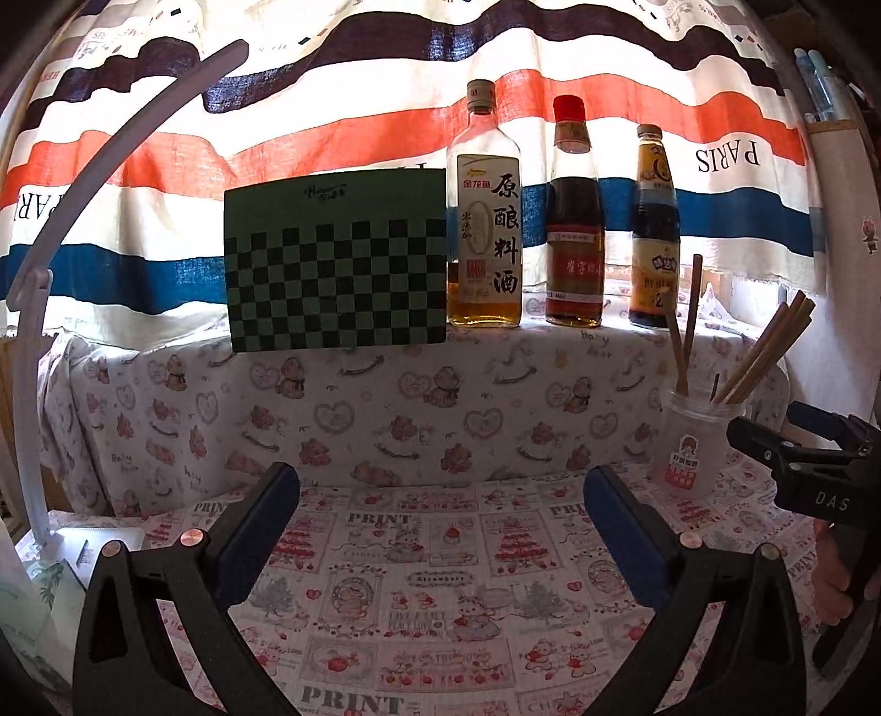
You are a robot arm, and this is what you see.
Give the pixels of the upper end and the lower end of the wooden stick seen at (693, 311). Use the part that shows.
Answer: (697, 253) and (683, 368)
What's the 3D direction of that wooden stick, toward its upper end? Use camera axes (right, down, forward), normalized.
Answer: x=-0.26, y=-0.80, z=-0.54
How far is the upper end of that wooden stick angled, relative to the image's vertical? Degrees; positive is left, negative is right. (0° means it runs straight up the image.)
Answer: -7
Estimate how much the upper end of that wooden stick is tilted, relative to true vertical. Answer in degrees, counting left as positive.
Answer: -3
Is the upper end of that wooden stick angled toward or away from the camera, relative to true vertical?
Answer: Toward the camera.
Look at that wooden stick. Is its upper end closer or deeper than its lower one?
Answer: Closer.
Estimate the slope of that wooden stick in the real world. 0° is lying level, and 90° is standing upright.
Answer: 65 degrees.
